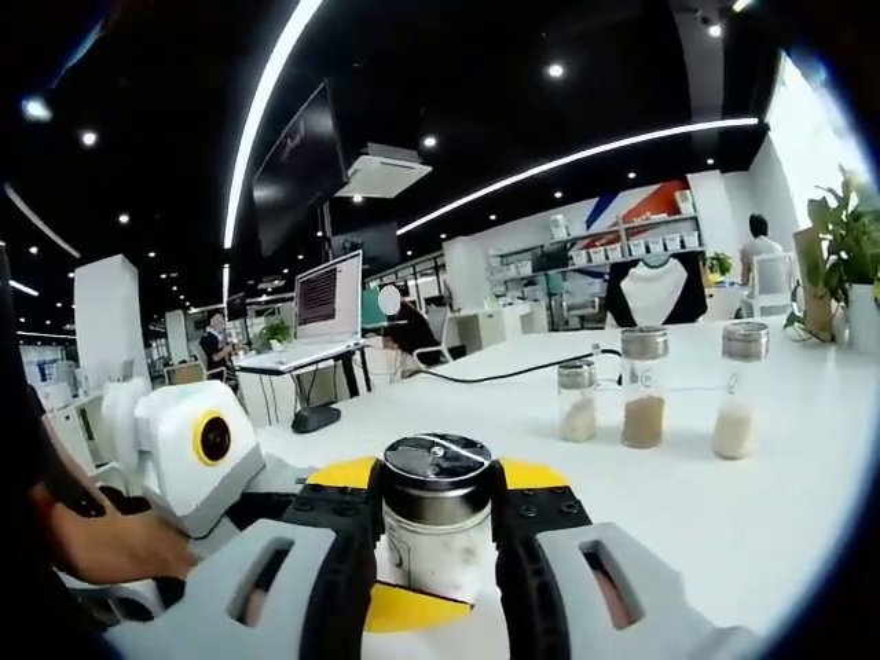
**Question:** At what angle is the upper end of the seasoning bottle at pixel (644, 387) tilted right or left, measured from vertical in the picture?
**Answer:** right by 1°

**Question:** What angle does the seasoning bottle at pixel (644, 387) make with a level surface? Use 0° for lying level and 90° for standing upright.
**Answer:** 88°

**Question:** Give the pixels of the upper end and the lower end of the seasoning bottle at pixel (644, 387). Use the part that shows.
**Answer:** (642, 326) and (640, 447)

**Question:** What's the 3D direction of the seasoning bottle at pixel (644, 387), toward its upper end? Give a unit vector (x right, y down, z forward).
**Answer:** (-0.15, -0.99, -0.05)

